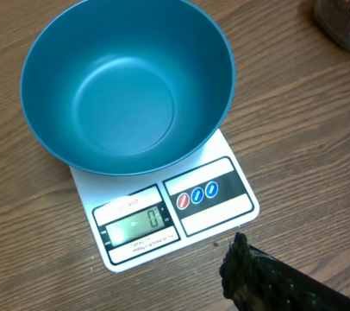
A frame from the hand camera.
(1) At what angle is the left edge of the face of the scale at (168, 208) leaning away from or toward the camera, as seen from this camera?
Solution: 7 degrees toward
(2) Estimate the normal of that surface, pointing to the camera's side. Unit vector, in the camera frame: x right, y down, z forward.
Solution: (0.14, -0.23, -0.96)
